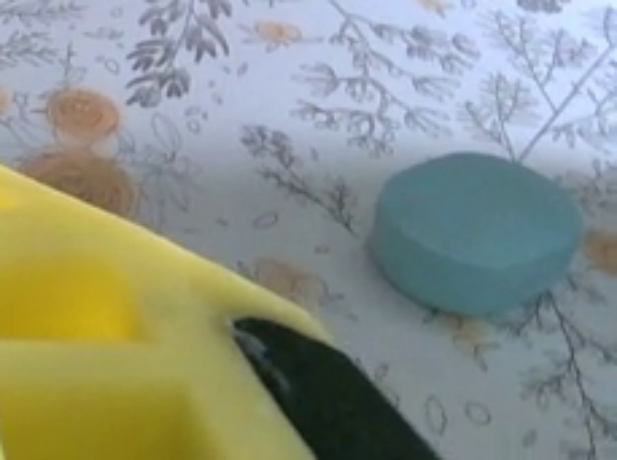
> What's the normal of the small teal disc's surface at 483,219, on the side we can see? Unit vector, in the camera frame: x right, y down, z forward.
x=0.21, y=-0.70, z=-0.68
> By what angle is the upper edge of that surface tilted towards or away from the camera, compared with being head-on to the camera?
48° away from the camera
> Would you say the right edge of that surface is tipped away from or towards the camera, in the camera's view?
away from the camera
